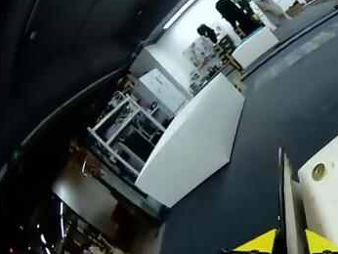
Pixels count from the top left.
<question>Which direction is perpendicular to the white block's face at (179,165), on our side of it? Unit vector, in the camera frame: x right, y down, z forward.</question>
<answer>(-0.40, 0.48, -0.78)</answer>
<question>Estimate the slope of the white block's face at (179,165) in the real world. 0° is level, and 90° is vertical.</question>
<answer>88°</answer>
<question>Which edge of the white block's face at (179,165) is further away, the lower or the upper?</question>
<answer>Lower</answer>
